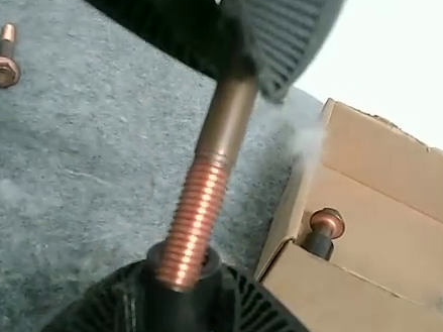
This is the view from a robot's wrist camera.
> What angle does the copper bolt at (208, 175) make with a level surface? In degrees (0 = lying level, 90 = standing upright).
41 degrees
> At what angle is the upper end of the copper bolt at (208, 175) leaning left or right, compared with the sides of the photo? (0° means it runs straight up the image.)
Right by 18 degrees
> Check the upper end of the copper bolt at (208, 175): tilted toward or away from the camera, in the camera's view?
Away from the camera
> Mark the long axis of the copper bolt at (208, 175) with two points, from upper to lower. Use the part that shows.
(246, 59) and (171, 289)
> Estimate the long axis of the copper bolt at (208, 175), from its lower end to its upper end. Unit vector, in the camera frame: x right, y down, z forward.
[0.30, -0.93, 0.22]
